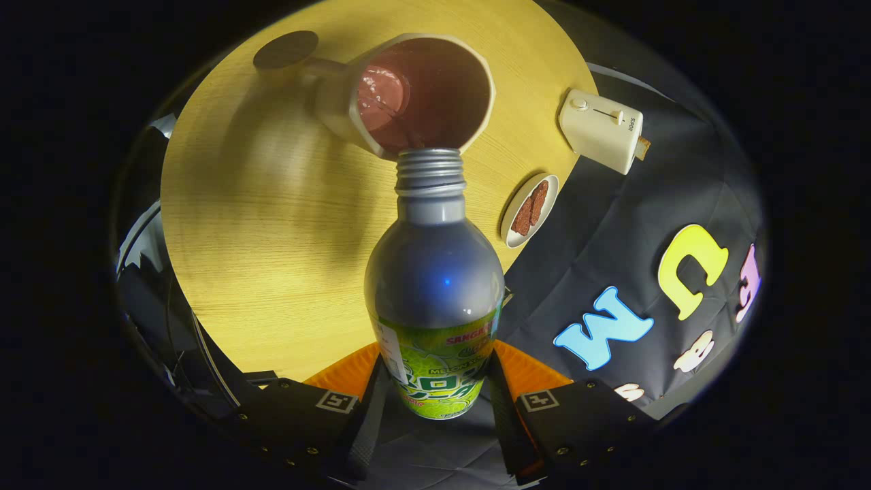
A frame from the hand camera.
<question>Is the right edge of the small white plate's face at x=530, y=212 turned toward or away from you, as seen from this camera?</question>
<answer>away</answer>
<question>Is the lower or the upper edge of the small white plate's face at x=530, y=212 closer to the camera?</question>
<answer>upper</answer>
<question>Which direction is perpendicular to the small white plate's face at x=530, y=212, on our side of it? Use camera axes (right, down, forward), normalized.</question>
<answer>(0.64, 0.48, -0.60)</answer>
